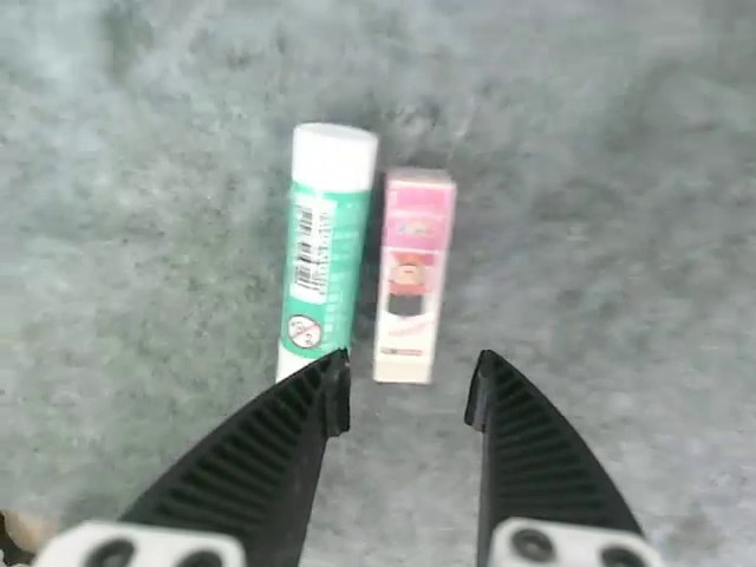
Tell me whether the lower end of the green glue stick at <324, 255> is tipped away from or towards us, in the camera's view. away
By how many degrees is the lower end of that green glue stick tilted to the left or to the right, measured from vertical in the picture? 7 deg left
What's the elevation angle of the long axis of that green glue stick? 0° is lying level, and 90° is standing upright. 2 deg
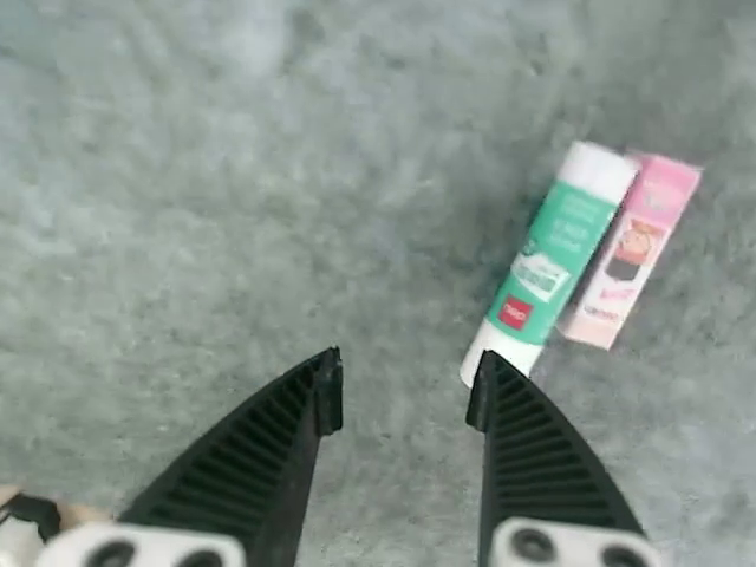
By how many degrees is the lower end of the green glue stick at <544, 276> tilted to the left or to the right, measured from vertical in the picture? 28 deg left
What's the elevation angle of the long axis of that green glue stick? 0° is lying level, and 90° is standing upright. 1 deg
